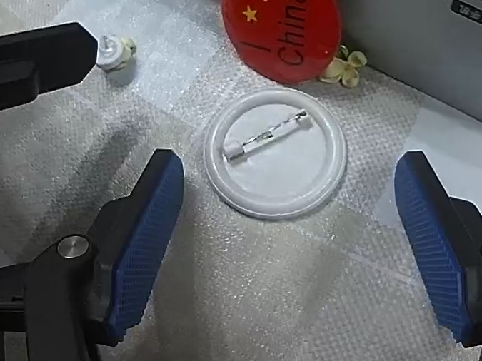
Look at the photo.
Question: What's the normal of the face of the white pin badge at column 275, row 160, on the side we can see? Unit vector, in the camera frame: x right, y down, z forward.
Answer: x=-0.10, y=-0.35, z=-0.93

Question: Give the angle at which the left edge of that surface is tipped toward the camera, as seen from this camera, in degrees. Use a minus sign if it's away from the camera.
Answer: -2

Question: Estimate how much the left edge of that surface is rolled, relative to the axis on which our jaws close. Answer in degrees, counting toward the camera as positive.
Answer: 0

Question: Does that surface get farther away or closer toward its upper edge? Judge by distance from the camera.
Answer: farther away

